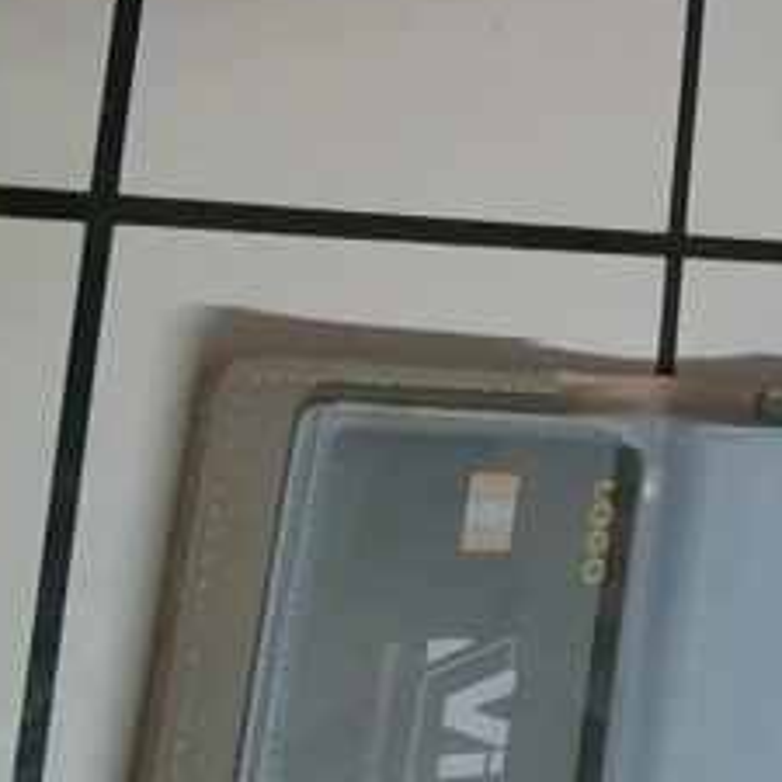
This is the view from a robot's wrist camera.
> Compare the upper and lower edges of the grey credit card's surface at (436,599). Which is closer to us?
Upper
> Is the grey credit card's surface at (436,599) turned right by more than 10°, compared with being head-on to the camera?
Yes
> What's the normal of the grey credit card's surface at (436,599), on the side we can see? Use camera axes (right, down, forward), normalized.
(0.45, 0.21, -0.87)
